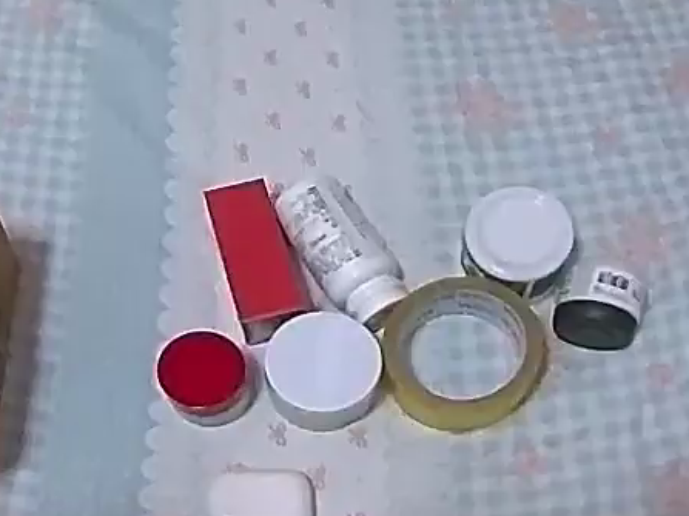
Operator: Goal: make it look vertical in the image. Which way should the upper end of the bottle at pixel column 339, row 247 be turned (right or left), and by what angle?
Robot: Turn it right by 34 degrees.
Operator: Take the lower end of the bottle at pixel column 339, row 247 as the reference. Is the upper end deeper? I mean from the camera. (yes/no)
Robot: Yes.
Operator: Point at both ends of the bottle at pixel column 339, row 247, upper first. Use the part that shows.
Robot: column 295, row 181 and column 384, row 313
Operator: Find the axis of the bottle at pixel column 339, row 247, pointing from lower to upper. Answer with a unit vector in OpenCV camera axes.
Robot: [-0.52, -0.80, 0.30]
